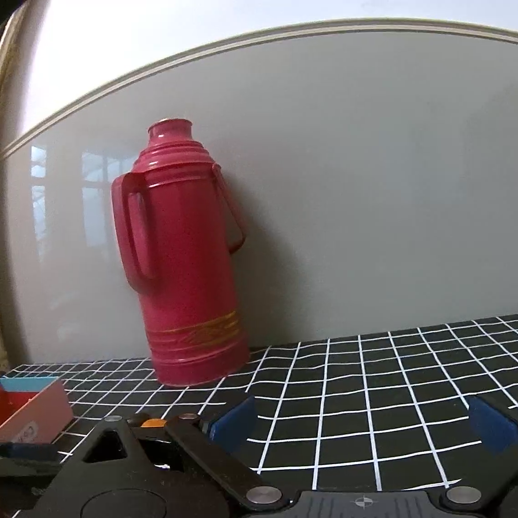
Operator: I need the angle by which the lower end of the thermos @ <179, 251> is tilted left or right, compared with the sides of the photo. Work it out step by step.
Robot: Ends: lower <205, 383>; upper <171, 118>
Result: 7 degrees right
